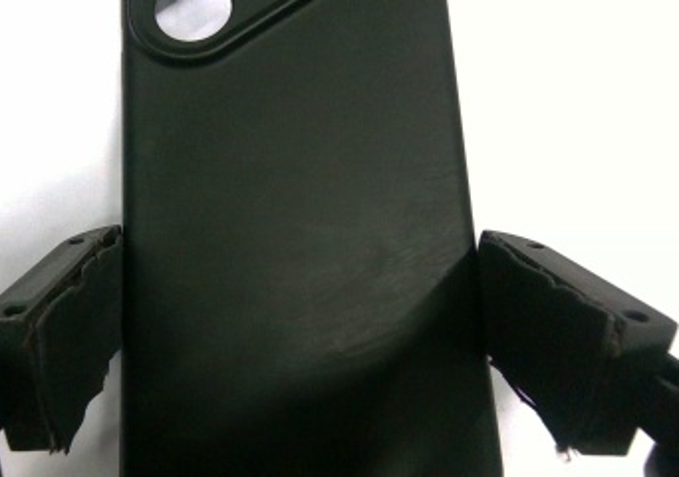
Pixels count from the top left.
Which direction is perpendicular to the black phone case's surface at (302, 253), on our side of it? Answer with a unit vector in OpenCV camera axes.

x=0.14, y=-0.14, z=-0.98

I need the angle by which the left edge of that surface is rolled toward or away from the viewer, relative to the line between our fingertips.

2 deg away

